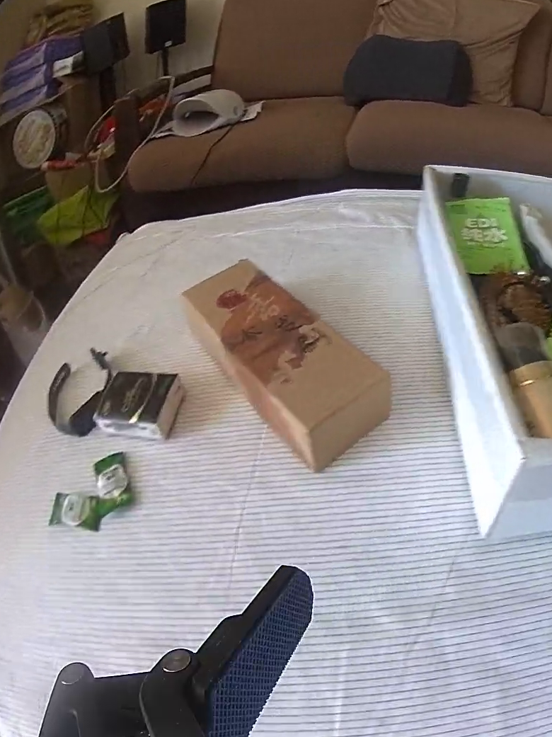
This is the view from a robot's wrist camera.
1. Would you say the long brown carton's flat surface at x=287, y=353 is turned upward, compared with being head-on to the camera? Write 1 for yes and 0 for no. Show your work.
Normal (right, down, forward): (-0.18, -0.70, -0.69)
Result: 1
